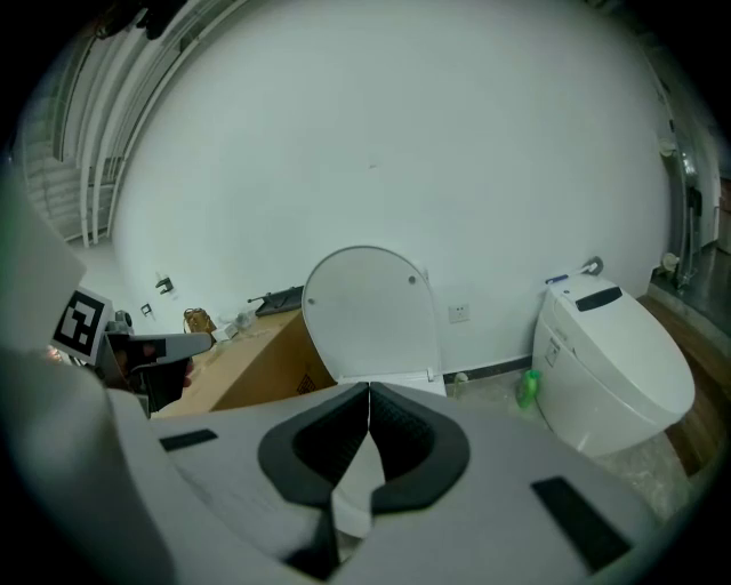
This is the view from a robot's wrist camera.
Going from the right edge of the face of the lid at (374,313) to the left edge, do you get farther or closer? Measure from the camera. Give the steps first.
Normal (right, down, forward): (-0.21, 0.31, -0.93)
Result: farther

